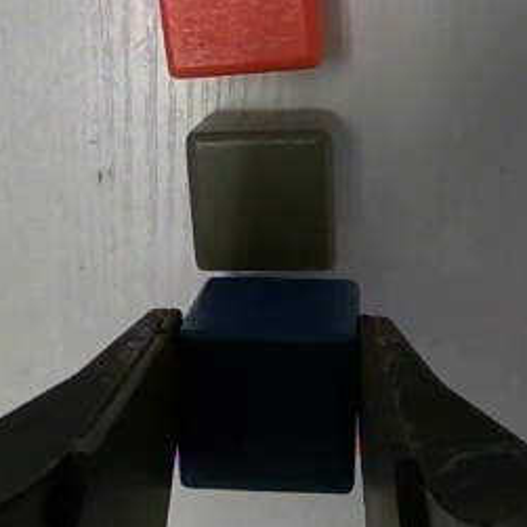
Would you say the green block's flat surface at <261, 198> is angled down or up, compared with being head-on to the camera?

down

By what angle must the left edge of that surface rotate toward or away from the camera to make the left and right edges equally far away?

turn it toward the camera by 7°

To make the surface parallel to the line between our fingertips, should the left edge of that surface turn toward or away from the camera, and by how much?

turn it toward the camera by 4°

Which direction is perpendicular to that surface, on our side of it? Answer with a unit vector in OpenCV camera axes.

[-0.12, 0.33, -0.94]

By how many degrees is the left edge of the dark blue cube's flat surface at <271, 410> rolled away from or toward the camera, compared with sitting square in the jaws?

away by 3°

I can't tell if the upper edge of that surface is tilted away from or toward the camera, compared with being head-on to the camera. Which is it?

toward

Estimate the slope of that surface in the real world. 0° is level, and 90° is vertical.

1°

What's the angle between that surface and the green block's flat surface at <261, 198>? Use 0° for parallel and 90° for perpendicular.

1°

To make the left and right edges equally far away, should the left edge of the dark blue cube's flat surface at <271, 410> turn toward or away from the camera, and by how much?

turn it toward the camera by 6°

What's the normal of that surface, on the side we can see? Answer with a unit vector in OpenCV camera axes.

[-0.10, 0.32, -0.94]

